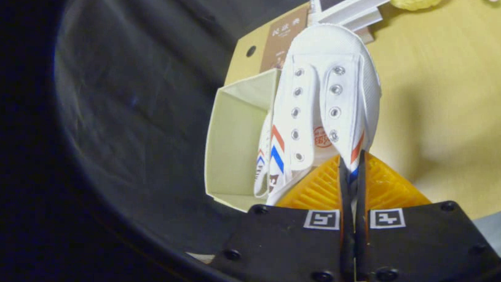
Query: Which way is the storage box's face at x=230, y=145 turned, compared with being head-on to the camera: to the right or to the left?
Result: right
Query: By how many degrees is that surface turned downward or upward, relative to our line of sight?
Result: 2° up
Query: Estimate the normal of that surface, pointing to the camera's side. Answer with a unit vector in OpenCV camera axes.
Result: x=0.59, y=-0.05, z=-0.81
